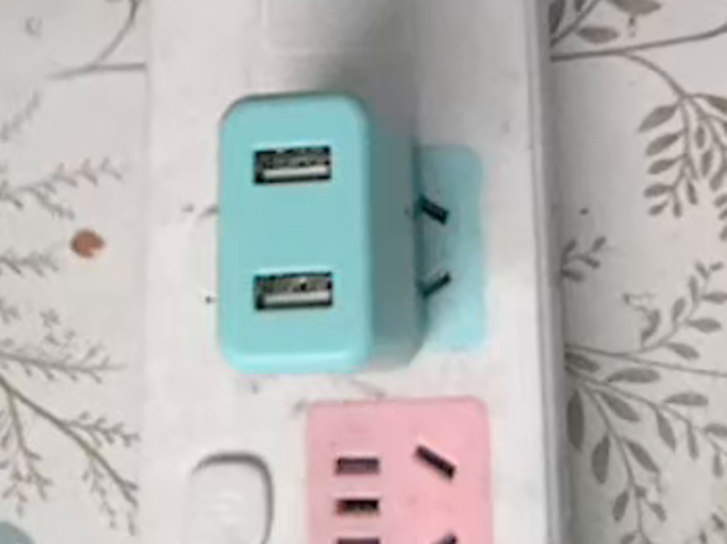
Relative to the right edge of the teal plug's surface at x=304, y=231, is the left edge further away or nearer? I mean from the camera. Further away.
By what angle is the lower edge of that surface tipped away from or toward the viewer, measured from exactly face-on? 4° toward.
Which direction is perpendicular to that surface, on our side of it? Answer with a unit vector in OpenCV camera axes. (-0.20, -0.04, -0.98)
